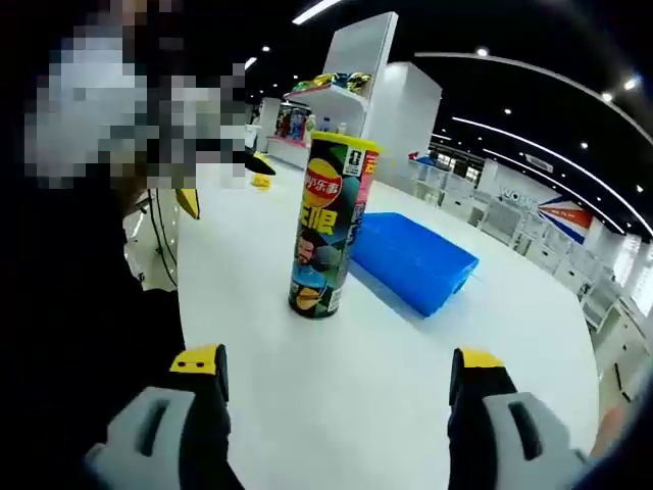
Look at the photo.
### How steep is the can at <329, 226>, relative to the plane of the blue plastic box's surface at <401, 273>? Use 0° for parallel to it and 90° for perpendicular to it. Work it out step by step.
Ends: lower <310, 317>; upper <349, 136>
Axis, upper to lower (right, down, forward): (-0.18, 0.86, 0.47)
Other normal: (-0.81, 0.21, -0.55)
Result: 4 degrees.

